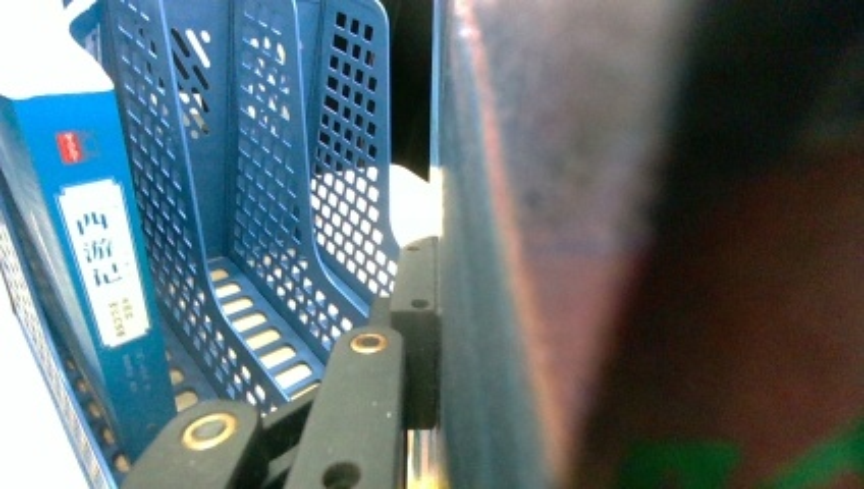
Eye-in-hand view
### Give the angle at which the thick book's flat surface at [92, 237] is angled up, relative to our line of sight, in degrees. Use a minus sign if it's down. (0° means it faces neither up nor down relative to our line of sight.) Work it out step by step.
Normal (right, down, forward): (0.76, 0.51, -0.40)
Result: -32

